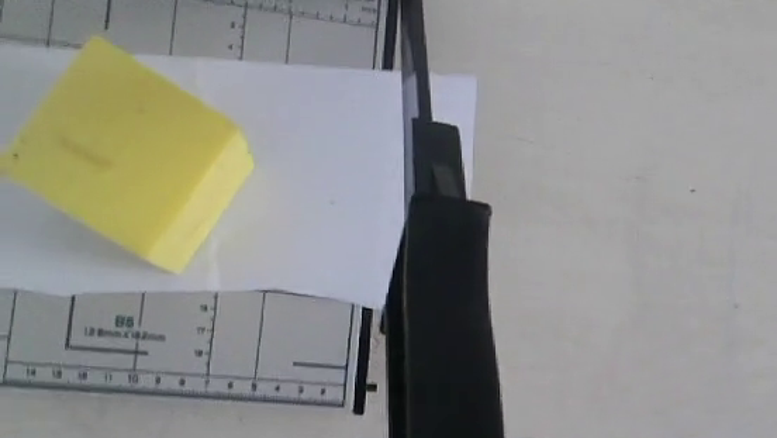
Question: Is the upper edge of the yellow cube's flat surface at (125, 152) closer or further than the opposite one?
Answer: Further

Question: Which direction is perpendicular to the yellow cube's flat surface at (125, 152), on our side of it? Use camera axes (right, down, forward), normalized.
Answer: x=0.05, y=-0.19, z=-0.98

